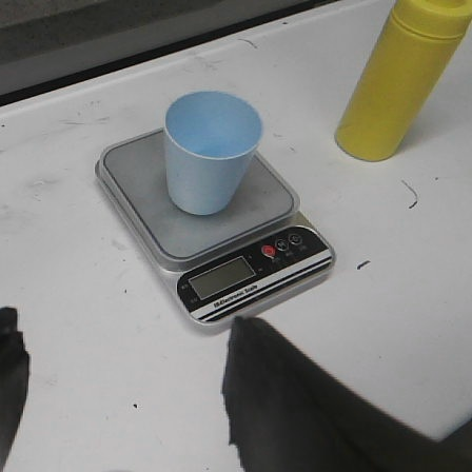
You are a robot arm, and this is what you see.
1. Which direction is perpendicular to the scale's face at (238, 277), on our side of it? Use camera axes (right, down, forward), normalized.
[0.25, -0.51, -0.82]
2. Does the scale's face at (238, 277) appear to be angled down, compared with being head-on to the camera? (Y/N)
N
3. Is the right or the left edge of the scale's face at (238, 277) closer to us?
the left edge
